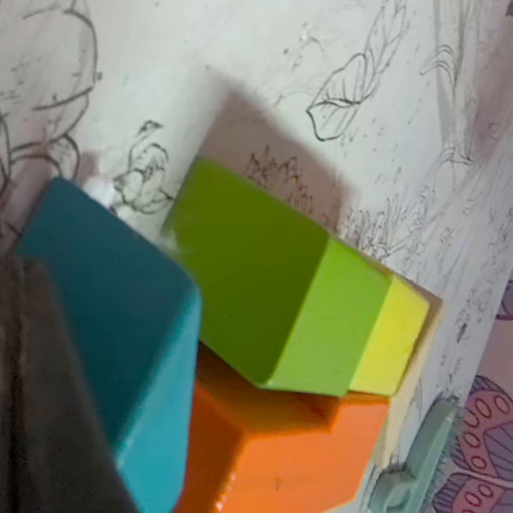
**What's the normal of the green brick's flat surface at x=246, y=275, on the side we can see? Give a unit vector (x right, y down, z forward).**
x=-0.29, y=-0.12, z=-0.95

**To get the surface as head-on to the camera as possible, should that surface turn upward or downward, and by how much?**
turn it 6 degrees downward

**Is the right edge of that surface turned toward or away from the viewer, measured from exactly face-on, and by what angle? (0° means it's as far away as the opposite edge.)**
17 degrees toward the viewer

